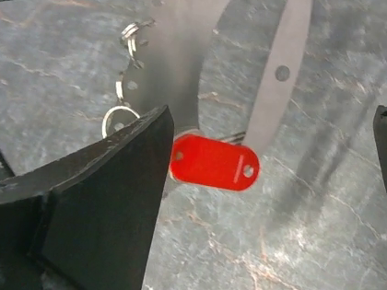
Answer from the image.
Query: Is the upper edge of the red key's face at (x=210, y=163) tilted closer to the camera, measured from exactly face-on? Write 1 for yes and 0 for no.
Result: 1
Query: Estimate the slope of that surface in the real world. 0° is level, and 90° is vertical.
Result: 55°
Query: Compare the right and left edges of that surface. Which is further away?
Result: the right edge
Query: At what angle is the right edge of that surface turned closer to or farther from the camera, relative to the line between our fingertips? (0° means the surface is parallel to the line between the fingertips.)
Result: 21° farther from the camera
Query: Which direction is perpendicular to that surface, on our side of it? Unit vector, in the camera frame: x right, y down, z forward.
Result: (0.16, 0.31, -0.94)
